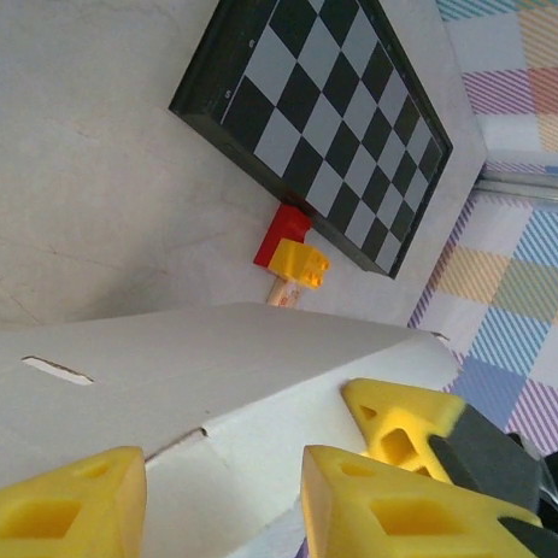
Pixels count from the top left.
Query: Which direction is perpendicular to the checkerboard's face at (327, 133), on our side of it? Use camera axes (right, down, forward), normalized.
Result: [0.74, 0.27, -0.61]
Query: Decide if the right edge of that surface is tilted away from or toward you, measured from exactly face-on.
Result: Away.
